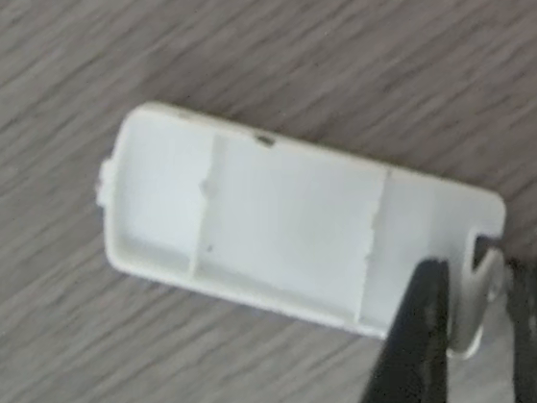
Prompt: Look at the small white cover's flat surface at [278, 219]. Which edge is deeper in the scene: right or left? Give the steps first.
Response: Normal (right, down, forward): [-0.35, 0.33, -0.87]
Result: left

